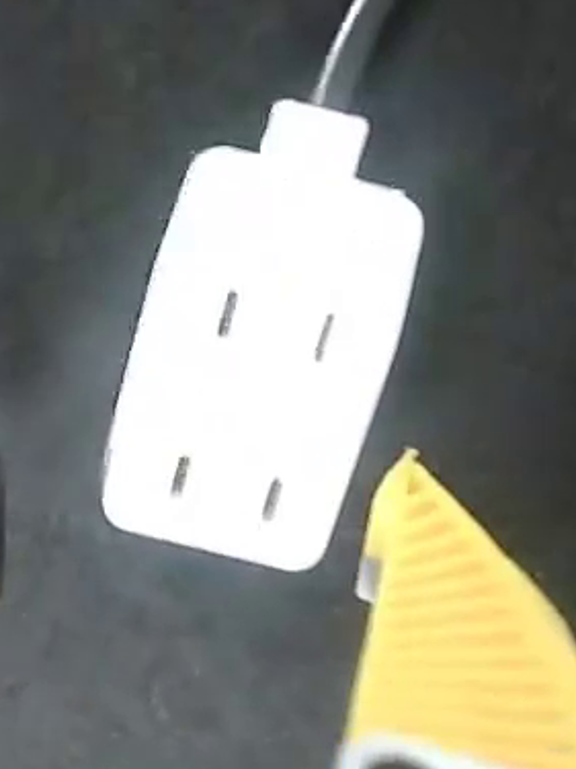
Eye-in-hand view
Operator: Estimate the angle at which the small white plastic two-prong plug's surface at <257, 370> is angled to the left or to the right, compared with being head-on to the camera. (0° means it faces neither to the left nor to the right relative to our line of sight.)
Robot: To the right by 8°
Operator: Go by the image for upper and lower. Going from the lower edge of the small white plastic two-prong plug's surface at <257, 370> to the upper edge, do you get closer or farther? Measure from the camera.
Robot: Closer
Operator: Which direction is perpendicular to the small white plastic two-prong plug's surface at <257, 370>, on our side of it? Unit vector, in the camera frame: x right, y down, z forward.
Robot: [0.16, 0.18, -0.97]
